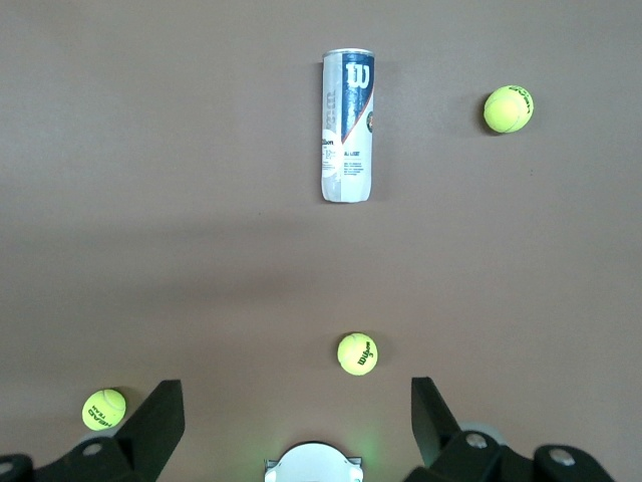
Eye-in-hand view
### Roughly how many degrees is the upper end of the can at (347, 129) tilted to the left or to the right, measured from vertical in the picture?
2 degrees right.

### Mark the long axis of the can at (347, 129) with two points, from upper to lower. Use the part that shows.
(350, 48) and (344, 202)

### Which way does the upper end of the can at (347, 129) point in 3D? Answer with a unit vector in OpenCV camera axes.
x=0.03, y=-0.98, z=-0.22

